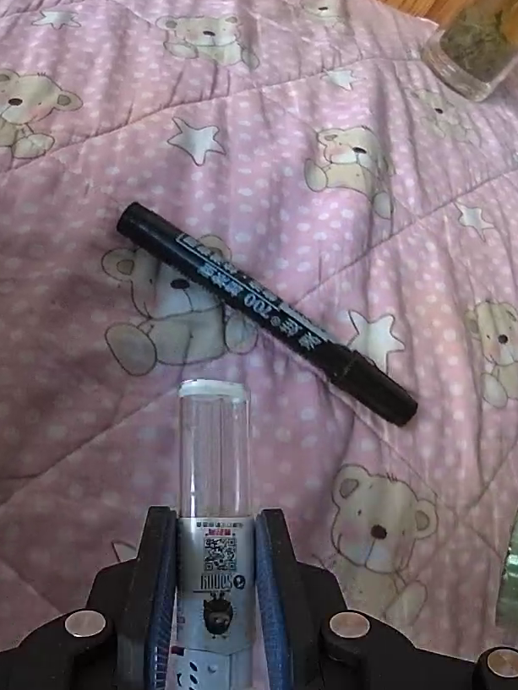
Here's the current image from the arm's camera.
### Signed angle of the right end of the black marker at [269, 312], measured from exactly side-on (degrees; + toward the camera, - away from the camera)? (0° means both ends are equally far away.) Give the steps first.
Ends: right [411, 418]; left [123, 212]
Axis, left to right (right, down, forward): x=0.81, y=0.58, z=0.08
Result: -4

